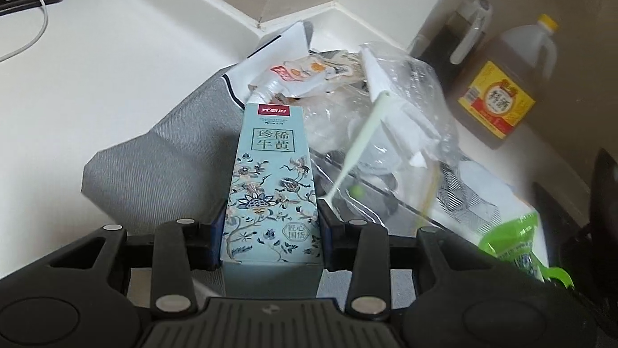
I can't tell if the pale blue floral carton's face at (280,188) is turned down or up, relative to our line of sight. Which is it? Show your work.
Normal (right, down, forward): (0.08, -0.79, -0.61)
Result: Up.
